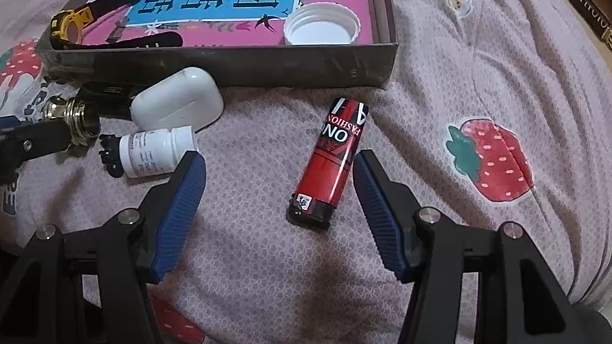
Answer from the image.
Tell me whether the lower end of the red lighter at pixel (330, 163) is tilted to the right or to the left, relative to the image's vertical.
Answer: to the left
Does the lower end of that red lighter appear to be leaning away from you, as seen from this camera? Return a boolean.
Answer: false
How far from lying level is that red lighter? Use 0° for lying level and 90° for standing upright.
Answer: 3 deg
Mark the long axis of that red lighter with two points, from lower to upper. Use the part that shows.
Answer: (305, 227) and (352, 99)
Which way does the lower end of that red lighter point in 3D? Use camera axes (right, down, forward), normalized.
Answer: x=-0.35, y=0.88, z=-0.33
